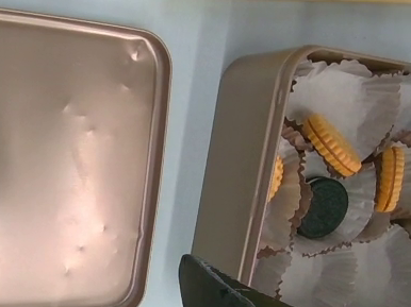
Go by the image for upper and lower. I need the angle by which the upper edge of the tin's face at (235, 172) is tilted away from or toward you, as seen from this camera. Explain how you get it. Normal (right, down, forward): [-0.81, -0.10, -0.58]
Result: 7 degrees away.
